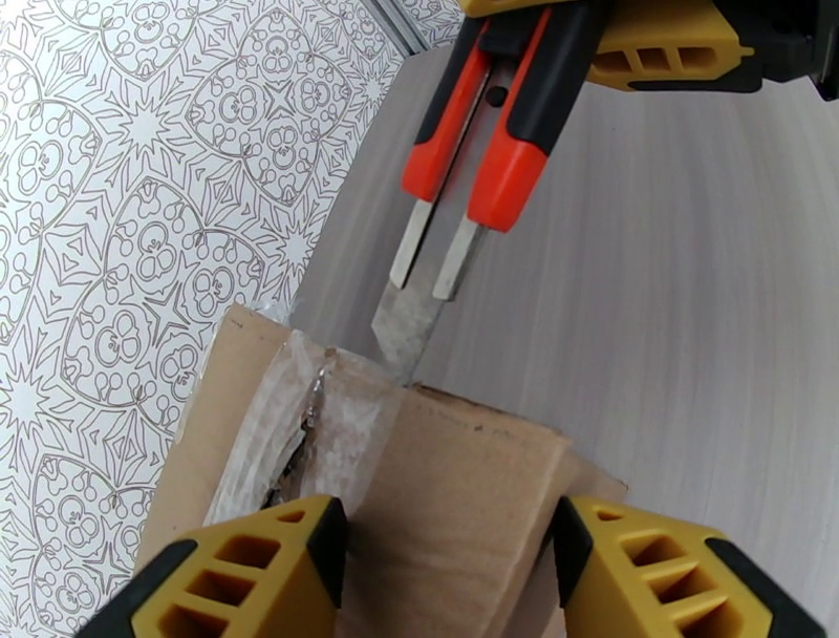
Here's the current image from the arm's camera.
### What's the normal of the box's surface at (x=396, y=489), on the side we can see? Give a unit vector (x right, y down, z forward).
x=-0.49, y=-0.36, z=-0.79

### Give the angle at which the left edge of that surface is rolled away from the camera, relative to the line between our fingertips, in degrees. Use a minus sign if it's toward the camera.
27

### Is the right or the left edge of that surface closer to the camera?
Right

